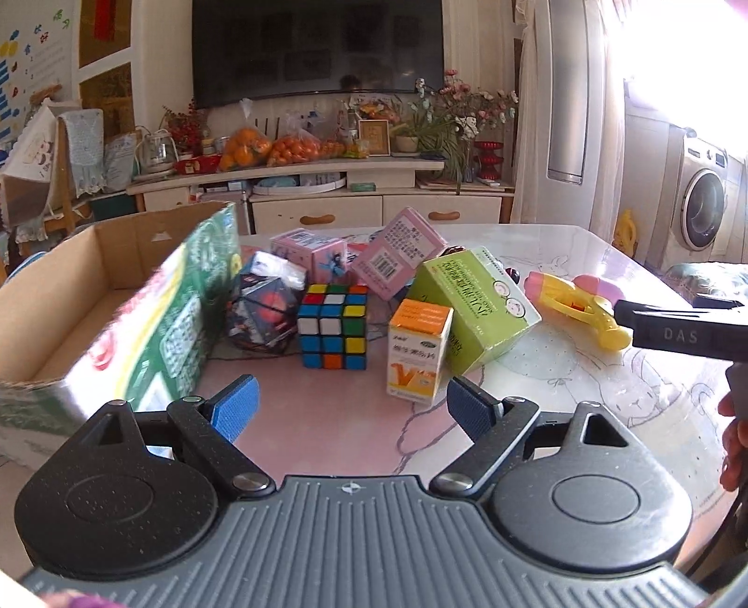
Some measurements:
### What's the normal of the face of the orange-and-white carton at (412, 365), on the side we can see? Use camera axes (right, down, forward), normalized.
(-0.34, 0.47, -0.82)

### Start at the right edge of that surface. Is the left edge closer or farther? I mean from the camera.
farther

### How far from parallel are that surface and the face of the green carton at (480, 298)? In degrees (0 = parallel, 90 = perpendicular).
67°

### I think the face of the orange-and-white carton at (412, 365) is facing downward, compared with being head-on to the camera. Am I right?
yes

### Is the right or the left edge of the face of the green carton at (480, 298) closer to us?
left

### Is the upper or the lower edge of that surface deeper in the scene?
upper

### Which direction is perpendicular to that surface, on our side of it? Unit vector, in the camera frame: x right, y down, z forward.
(0.14, -0.52, -0.84)

